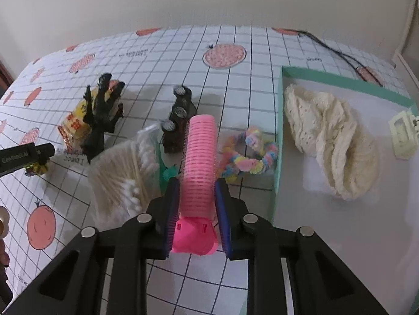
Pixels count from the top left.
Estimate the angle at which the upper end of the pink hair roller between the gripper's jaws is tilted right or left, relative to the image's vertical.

4° right

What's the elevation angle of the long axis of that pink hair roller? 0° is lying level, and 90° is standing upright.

4°

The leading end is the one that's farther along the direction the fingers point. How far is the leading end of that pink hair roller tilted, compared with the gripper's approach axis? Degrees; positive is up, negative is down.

47

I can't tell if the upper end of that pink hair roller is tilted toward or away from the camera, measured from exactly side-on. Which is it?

away

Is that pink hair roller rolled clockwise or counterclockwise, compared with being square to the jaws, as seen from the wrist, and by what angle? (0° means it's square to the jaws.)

6° clockwise

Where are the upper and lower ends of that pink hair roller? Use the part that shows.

(203, 114) and (193, 254)

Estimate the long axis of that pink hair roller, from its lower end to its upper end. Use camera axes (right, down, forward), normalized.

[0.05, -0.93, 0.36]

